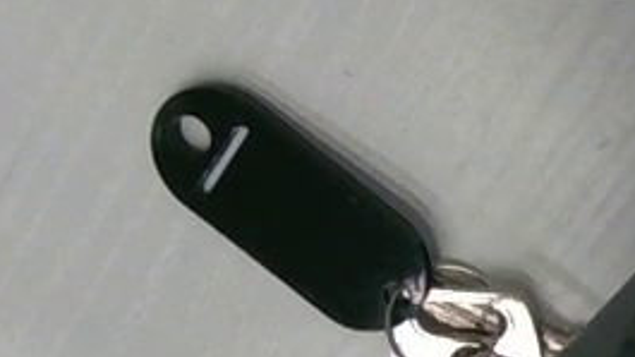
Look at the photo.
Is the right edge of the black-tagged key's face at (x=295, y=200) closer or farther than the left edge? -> Closer
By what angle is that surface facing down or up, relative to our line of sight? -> 23 degrees down
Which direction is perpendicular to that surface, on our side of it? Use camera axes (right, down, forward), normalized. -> x=-0.46, y=0.33, z=-0.83
